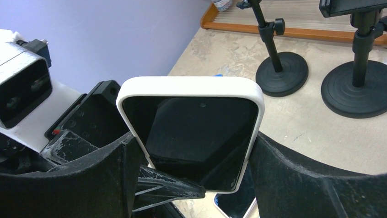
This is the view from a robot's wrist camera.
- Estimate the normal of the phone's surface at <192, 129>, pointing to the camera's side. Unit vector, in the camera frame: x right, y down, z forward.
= x=-0.08, y=0.72, z=-0.68
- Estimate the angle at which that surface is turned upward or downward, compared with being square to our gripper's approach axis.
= 4° upward
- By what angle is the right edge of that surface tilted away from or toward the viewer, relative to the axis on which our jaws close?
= 4° toward the viewer
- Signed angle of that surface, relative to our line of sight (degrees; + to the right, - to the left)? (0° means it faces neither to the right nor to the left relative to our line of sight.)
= -8
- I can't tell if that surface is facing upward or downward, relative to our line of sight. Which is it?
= downward
